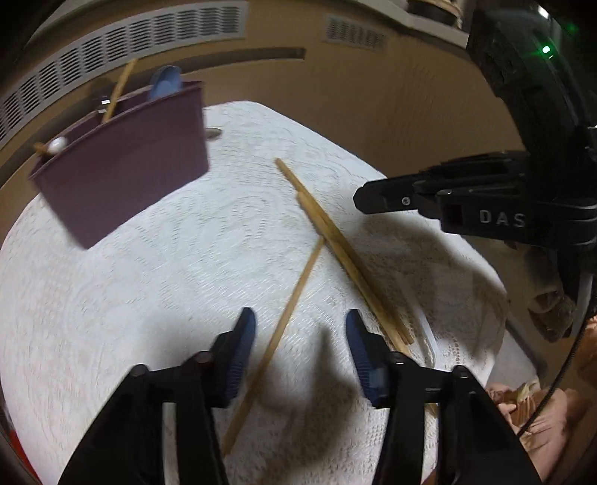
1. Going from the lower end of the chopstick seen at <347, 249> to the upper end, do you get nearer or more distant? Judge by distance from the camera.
More distant
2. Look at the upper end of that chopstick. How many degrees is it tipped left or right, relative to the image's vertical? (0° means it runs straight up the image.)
Left by 36 degrees
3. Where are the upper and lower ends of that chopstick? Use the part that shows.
<276, 158> and <411, 343>
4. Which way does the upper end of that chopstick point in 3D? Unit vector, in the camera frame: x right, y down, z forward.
x=-0.47, y=-0.74, z=0.48
